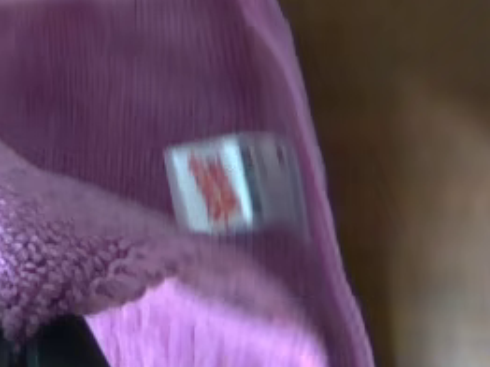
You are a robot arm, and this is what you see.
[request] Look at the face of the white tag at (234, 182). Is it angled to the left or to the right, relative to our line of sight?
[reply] To the left.
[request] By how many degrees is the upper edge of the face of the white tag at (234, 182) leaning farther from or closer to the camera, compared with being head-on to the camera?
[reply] Closer to the camera by 6 degrees.
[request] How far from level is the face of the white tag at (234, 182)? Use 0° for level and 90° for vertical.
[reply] 4 degrees.
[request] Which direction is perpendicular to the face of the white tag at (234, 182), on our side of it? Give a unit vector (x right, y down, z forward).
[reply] [-0.34, 0.09, -0.93]
